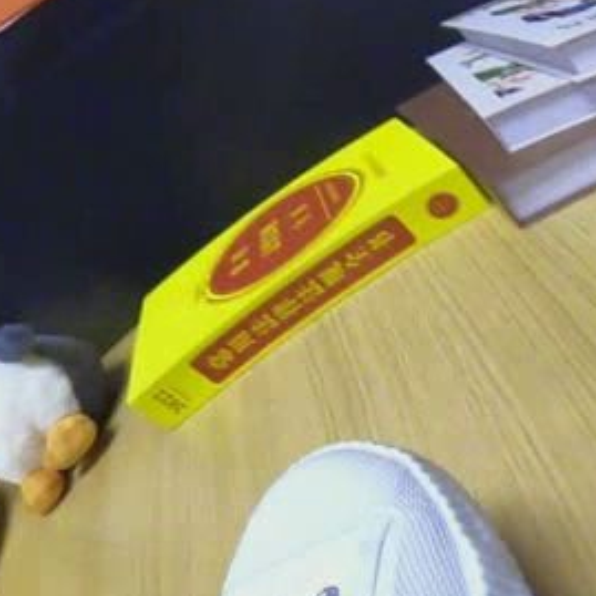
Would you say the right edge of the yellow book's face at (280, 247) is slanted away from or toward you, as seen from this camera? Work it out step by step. Normal (right, down, forward): x=-0.66, y=-0.64, z=-0.39
Result: Toward me
